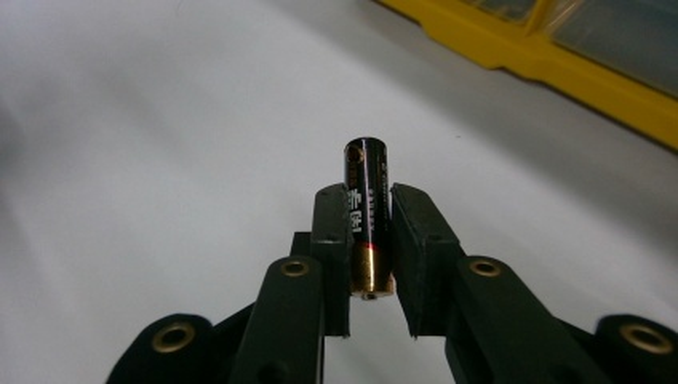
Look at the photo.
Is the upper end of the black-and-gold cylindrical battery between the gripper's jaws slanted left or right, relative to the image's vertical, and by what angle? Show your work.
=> Ends: upper [363, 138]; lower [374, 298]
Result: Left by 4°
